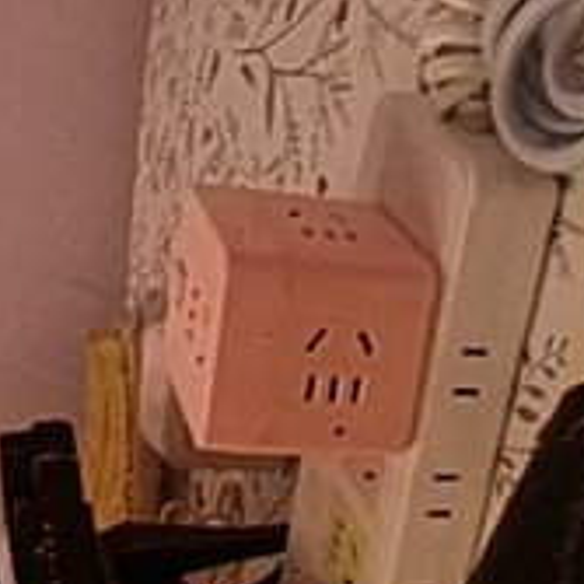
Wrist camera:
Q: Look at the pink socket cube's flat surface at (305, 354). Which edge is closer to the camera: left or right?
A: The left edge.
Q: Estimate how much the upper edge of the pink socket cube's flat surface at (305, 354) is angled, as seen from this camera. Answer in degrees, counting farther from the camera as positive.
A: -26
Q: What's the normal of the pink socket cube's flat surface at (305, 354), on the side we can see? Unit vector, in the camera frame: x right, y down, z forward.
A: [0.27, 0.38, -0.89]
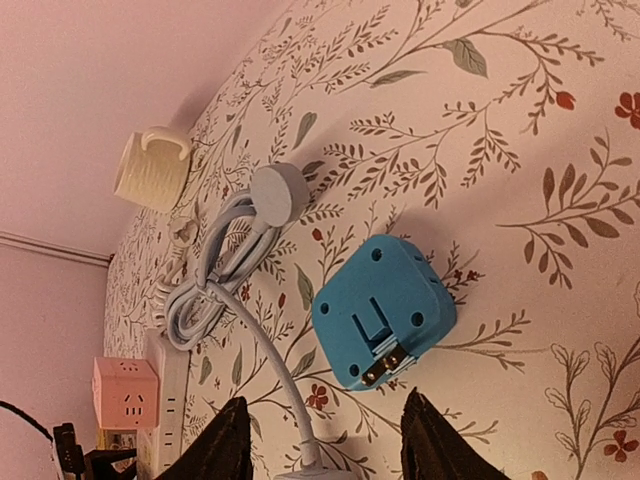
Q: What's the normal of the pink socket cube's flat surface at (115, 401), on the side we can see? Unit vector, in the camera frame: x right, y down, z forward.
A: [0.67, 0.02, -0.74]
